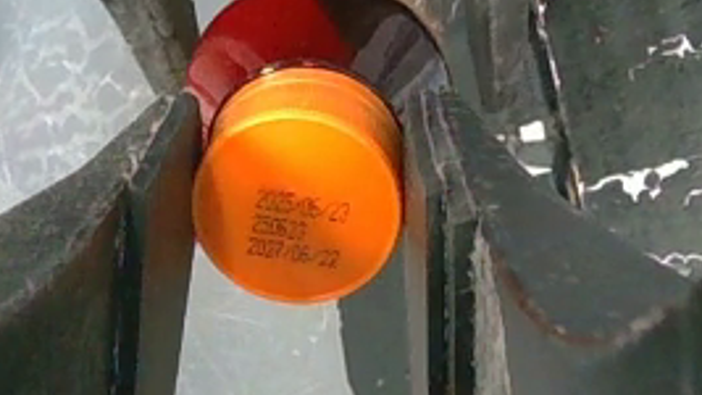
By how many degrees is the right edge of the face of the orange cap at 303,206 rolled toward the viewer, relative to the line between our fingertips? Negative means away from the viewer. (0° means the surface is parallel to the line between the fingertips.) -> 4
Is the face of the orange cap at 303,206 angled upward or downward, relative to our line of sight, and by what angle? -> Downward by 29°.
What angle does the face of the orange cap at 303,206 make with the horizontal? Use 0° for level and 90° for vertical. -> 46°.
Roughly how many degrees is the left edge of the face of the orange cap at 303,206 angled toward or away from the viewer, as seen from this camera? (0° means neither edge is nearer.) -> Away from the viewer by 6°.
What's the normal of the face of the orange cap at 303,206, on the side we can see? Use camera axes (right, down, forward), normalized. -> x=-0.06, y=0.47, z=-0.88
